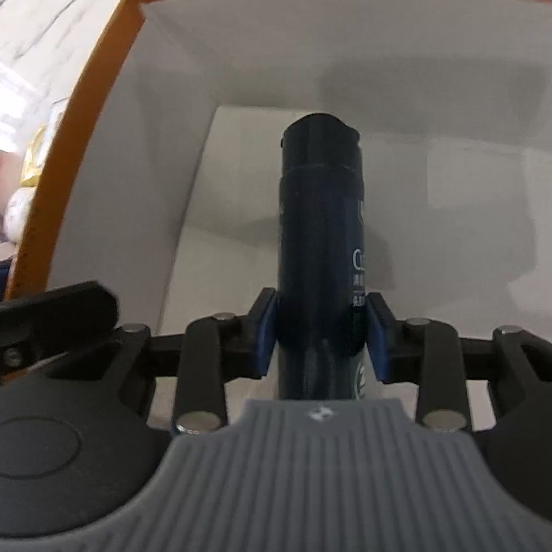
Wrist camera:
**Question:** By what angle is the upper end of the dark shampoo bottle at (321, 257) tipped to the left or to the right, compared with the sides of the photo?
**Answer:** 1° left

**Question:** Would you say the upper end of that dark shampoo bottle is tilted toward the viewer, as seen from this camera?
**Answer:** no

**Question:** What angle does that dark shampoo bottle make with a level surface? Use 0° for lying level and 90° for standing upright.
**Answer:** 5°

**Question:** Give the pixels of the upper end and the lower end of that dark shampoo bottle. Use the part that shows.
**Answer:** (320, 113) and (323, 400)

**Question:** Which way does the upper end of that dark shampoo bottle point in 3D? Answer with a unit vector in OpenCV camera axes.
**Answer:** x=0.03, y=-0.97, z=0.25

